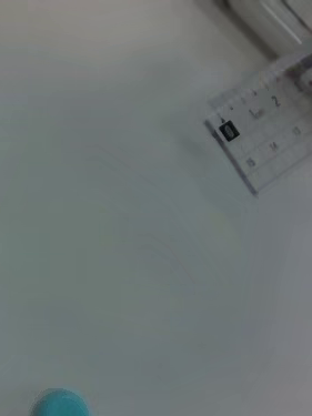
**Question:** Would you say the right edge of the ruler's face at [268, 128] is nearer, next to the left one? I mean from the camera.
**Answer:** No.

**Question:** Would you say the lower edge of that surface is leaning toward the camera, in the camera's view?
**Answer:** Yes.

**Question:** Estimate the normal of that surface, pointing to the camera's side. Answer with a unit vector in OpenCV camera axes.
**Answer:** (0.54, -0.30, -0.78)

